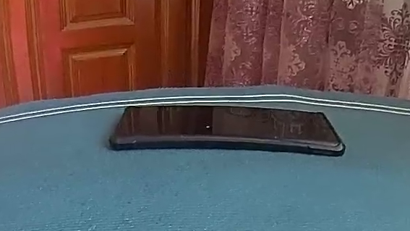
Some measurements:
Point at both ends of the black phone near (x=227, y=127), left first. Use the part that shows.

(x=108, y=127) and (x=346, y=138)

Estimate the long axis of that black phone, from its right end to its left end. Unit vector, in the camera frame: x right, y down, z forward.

x=-1.00, y=-0.04, z=0.01

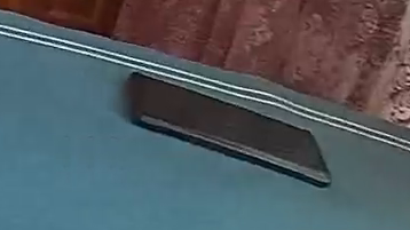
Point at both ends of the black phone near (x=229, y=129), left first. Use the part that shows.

(x=122, y=95) and (x=334, y=167)

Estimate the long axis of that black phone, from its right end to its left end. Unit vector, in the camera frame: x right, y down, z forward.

x=-0.92, y=-0.28, z=-0.28

